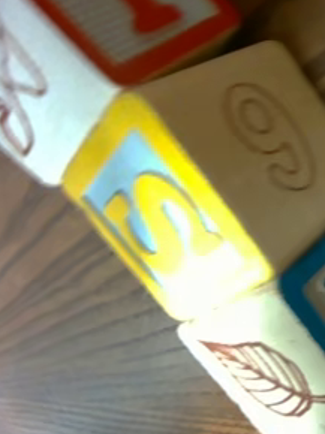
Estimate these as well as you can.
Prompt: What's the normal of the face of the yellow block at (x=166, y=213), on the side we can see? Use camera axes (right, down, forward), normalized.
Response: x=-0.67, y=0.48, z=-0.56

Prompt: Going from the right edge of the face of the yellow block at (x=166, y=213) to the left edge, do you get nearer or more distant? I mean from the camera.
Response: more distant

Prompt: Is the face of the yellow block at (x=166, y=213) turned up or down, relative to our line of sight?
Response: down

